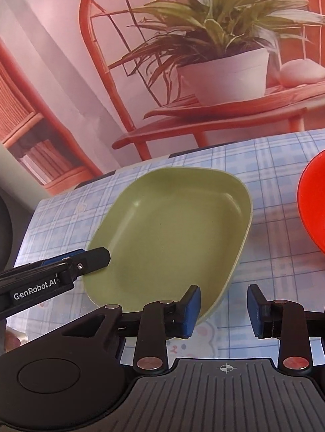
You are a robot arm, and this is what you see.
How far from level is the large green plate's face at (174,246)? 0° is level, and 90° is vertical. 6°
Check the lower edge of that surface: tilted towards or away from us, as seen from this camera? towards
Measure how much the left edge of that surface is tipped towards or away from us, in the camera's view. away by 27°
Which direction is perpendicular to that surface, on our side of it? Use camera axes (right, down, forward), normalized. [-0.46, -0.49, -0.74]
